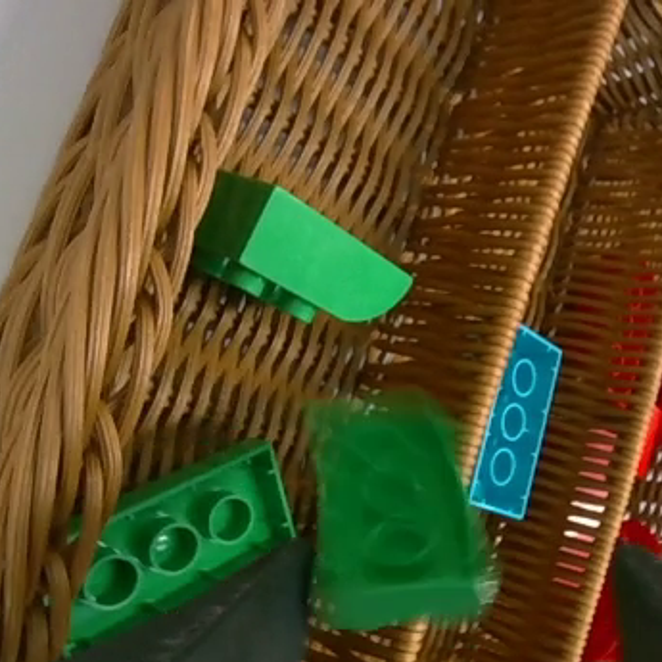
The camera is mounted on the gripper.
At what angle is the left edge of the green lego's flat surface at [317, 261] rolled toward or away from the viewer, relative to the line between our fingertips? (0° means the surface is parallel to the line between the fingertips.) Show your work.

Normal (right, down, forward): (0.57, 0.19, -0.80)
Line between the fingertips: (0.98, -0.03, -0.20)
Result: 46° toward

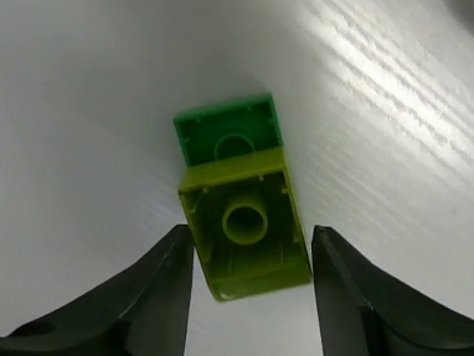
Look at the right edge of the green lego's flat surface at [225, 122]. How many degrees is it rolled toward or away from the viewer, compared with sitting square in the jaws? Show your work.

Normal (right, down, forward): (-0.04, 0.32, -0.95)
Line between the fingertips: (1.00, -0.01, -0.04)
Result: 0°

